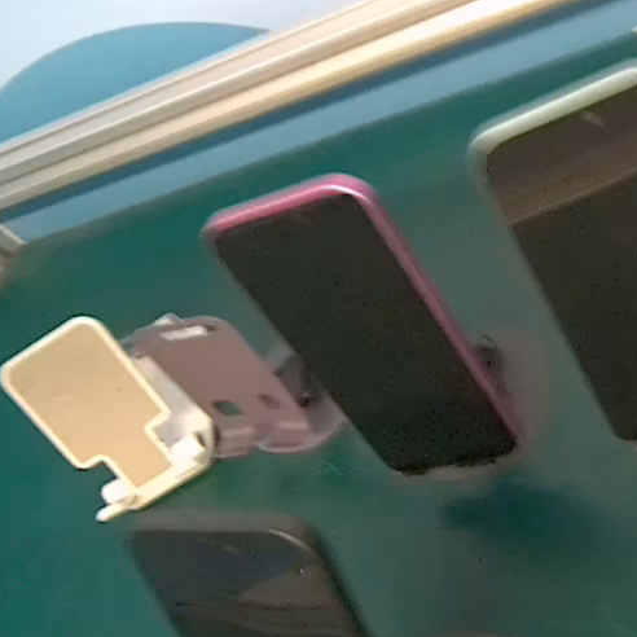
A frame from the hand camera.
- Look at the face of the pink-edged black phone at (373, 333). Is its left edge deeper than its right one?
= yes
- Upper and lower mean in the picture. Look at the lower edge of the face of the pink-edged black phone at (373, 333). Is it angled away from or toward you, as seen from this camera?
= away from me
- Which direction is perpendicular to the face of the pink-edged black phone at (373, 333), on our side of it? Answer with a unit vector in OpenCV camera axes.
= (-0.29, 0.70, -0.66)
